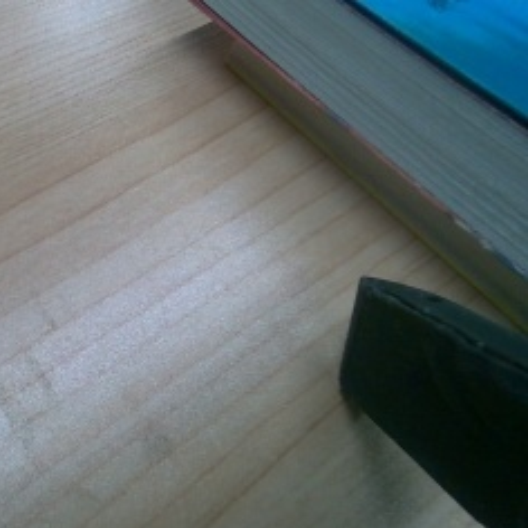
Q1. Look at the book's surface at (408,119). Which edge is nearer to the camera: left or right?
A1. The right edge

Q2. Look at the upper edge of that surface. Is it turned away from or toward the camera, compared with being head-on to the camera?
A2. Toward the camera

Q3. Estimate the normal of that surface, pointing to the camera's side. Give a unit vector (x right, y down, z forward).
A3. (-0.68, 0.45, -0.59)

